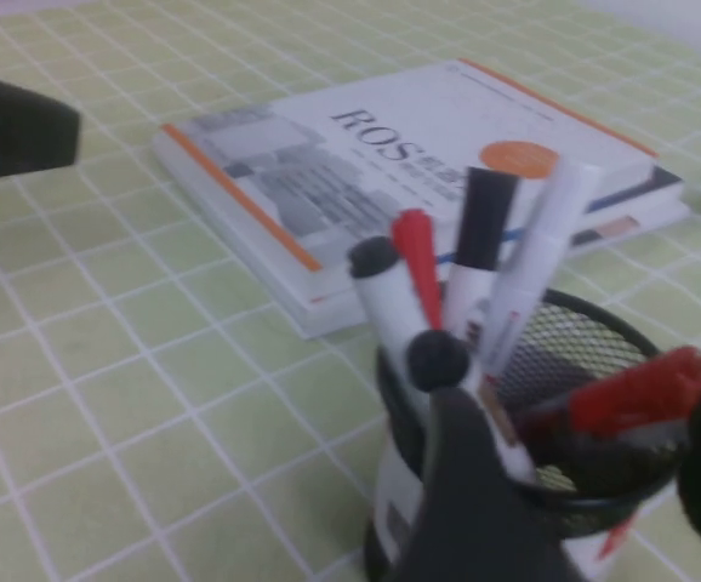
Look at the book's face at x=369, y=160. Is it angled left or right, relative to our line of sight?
Right

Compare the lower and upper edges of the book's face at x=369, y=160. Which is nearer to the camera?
Lower

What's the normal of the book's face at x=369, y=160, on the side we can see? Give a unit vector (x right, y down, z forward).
[0.08, -0.78, -0.62]

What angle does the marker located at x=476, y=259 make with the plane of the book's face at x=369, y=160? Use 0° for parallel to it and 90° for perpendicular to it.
66°

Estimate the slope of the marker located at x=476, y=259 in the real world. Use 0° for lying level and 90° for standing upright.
67°

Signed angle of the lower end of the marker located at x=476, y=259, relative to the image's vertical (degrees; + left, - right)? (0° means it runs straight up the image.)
11

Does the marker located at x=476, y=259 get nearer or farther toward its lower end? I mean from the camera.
Farther

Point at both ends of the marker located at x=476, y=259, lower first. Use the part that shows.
x=459, y=345 and x=493, y=170

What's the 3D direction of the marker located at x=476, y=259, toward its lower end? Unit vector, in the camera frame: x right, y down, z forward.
[-0.14, 0.96, 0.25]

